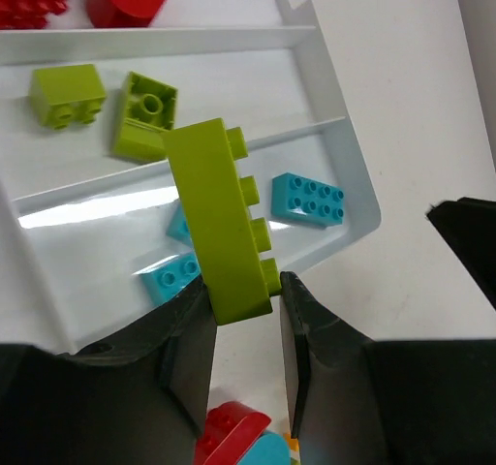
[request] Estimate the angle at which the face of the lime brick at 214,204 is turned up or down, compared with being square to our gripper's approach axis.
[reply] Up by 36 degrees
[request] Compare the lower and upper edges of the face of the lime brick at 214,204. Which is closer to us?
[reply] Upper
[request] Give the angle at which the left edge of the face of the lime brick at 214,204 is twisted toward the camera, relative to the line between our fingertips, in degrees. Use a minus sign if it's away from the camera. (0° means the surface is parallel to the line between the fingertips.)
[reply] 4
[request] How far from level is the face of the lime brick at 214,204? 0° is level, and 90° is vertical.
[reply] 39 degrees
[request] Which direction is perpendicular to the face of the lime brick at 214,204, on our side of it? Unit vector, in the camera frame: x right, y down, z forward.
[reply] x=0.01, y=0.24, z=-0.97
